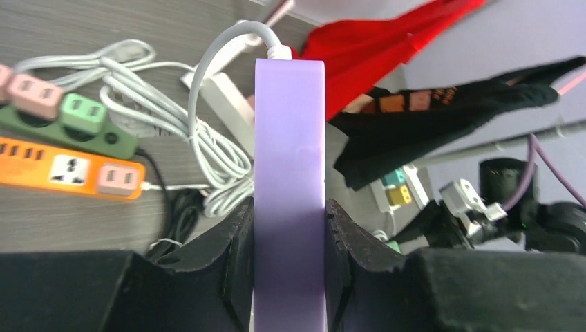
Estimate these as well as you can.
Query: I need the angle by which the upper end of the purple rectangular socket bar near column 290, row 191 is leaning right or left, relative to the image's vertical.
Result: 0 degrees
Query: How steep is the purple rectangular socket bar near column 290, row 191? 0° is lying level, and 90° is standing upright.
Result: 14 degrees
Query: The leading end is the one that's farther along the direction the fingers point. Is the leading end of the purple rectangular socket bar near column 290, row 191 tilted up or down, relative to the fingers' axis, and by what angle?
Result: 38 degrees up
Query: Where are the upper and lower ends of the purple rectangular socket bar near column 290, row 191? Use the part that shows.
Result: column 291, row 59 and column 289, row 331
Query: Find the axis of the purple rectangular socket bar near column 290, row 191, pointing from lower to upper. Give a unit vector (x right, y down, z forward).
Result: x=0.01, y=-1.00, z=0.03
